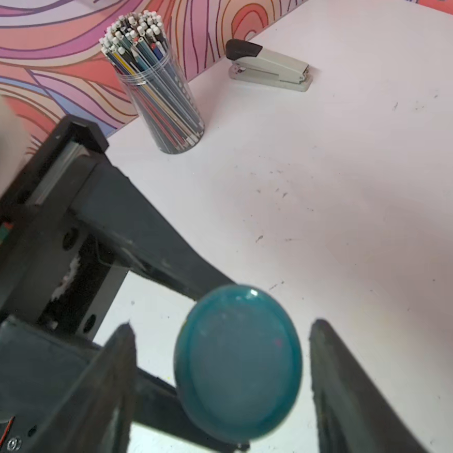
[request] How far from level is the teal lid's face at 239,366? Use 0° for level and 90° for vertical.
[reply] 17°
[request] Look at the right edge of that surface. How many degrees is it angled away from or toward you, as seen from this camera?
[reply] 0°
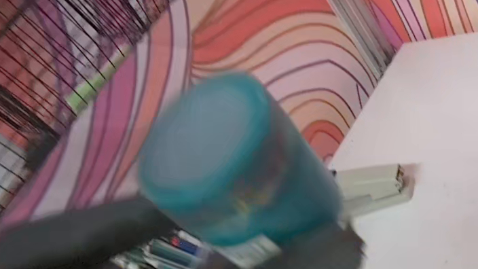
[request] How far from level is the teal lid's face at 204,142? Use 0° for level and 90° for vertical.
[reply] 15°
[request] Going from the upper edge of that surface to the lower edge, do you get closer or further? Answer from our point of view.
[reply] closer
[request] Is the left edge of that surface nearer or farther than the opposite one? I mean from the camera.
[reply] farther
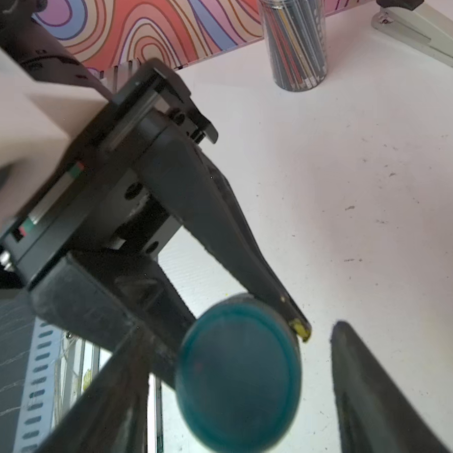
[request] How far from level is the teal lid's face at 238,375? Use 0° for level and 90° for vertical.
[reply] 17°
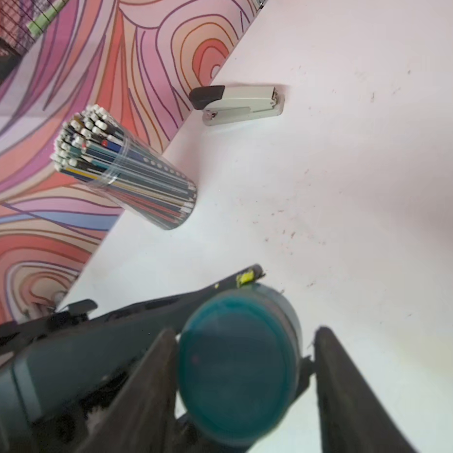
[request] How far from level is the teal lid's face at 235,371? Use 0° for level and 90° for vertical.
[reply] 26°
